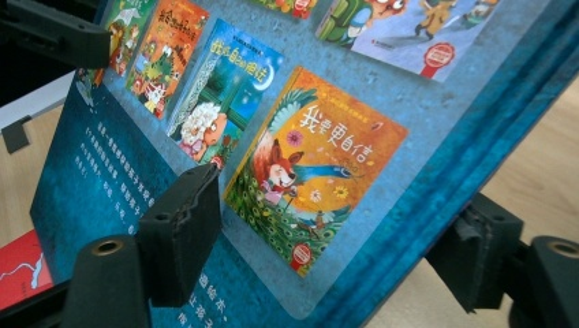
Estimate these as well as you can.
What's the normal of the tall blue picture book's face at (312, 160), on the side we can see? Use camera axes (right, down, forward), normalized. [-0.52, -0.04, -0.85]
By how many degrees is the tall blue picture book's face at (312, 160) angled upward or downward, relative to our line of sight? 3 degrees upward
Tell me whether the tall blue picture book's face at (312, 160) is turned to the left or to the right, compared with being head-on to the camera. to the left
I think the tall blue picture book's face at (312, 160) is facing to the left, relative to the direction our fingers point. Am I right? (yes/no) yes
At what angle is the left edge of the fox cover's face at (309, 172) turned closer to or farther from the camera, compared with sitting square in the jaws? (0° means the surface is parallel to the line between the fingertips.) 32 degrees farther from the camera
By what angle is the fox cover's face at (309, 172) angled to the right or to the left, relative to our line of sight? 28 degrees to the left
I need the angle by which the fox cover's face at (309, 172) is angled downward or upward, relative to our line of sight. 1 degree upward
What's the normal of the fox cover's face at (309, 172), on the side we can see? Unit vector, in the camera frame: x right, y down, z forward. [-0.52, -0.05, -0.85]
